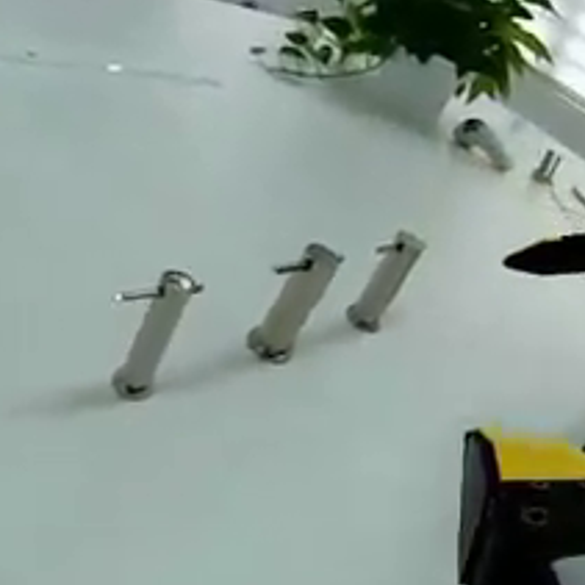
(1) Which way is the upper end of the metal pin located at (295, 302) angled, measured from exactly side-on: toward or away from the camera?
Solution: Toward
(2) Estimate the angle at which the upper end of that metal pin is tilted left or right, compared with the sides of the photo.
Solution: Right by 30°
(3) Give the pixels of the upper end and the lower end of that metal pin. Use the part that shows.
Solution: (326, 246) and (262, 358)
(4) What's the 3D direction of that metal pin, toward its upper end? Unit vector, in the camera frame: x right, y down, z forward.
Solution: (0.41, -0.74, -0.54)
